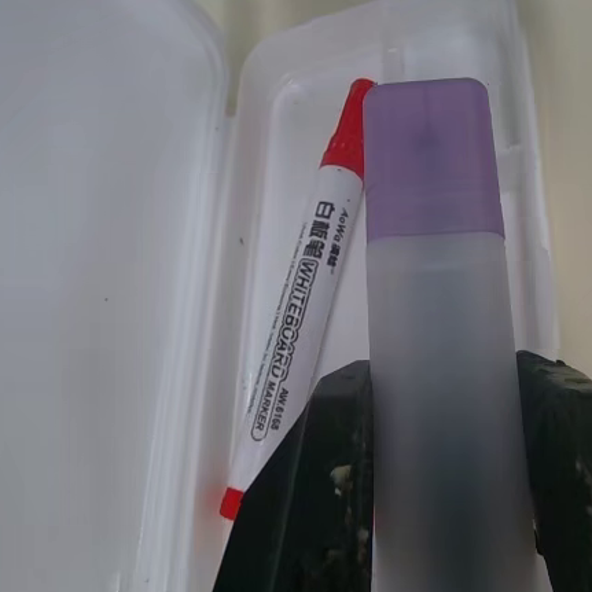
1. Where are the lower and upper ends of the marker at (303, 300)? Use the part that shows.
(240, 522) and (367, 79)
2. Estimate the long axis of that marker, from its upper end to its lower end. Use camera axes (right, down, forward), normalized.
[-0.27, 0.93, -0.24]
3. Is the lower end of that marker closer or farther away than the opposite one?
Closer.
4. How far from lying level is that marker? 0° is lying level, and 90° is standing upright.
0 degrees.
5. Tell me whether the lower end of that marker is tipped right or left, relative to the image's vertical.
Left.
